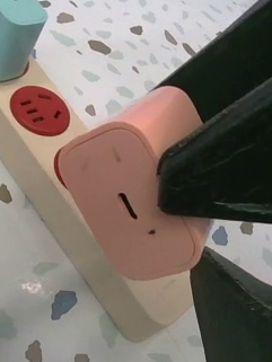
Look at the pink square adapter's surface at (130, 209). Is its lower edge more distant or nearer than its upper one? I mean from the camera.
More distant.

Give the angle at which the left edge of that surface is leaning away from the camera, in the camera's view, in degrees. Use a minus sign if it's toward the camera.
21

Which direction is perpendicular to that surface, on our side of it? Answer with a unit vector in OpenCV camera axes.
(-0.31, 0.40, -0.86)

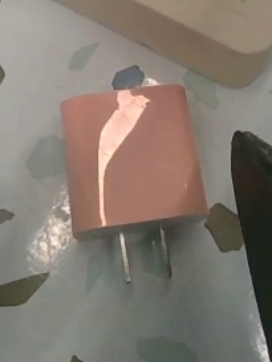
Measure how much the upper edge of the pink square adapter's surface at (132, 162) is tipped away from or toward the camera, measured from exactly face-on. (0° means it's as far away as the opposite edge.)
Away by 13°.

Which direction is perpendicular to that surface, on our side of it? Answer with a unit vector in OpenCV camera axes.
(0.00, -0.20, -0.98)

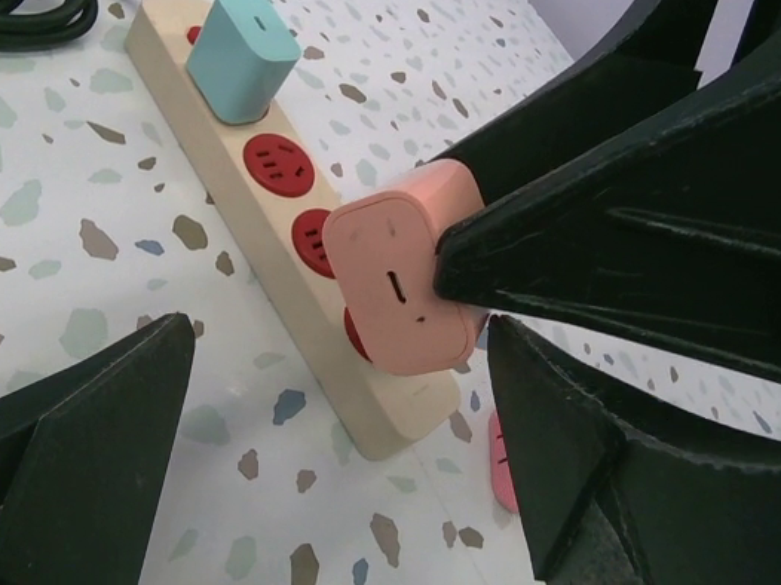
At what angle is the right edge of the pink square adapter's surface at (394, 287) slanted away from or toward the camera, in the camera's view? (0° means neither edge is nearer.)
Toward by 21°.

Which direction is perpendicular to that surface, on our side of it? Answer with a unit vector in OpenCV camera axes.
(-0.33, 0.39, -0.86)

